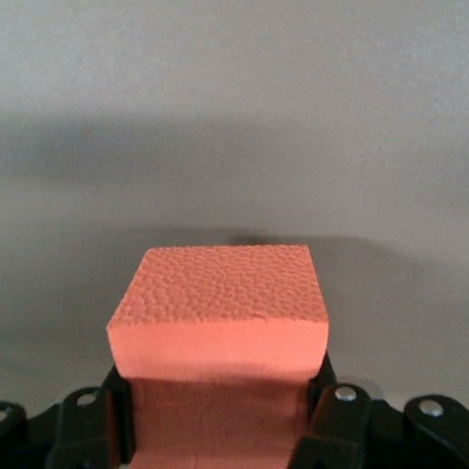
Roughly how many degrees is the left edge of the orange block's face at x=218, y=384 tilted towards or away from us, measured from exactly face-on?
5° away.

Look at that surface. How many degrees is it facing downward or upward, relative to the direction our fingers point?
9° down.

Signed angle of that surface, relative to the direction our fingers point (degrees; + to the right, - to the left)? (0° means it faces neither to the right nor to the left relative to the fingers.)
0

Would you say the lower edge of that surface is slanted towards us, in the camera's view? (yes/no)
No.

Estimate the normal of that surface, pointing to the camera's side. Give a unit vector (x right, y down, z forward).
(-0.04, 0.37, -0.93)

